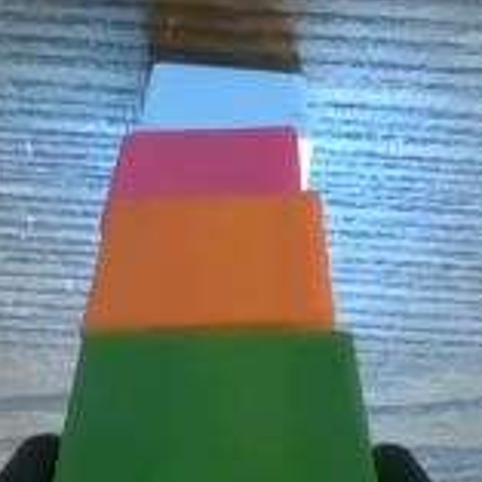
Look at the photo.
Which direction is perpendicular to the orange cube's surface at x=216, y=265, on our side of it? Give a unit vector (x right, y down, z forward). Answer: (-0.07, -0.84, -0.54)
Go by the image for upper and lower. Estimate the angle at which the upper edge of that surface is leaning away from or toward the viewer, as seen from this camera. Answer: 56 deg away from the viewer
